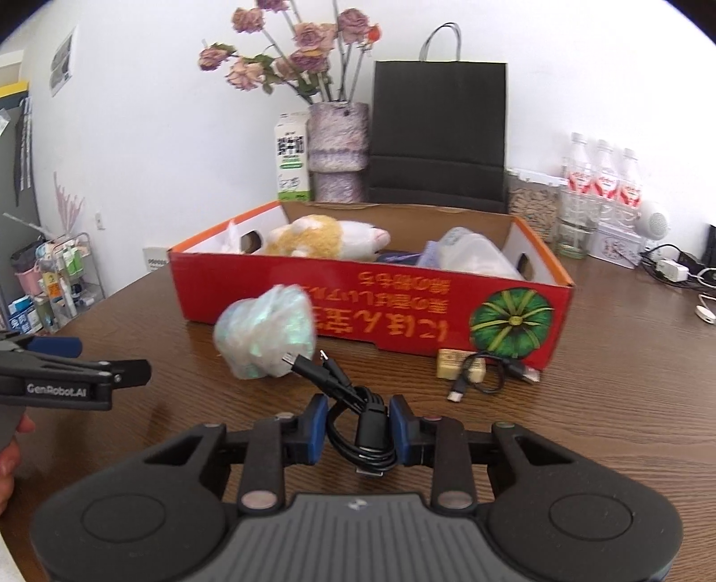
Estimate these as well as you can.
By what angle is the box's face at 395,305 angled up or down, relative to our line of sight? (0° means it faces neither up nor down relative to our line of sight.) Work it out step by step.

Normal (right, down, forward): [-0.25, 0.45, -0.85]
Result: 30° down

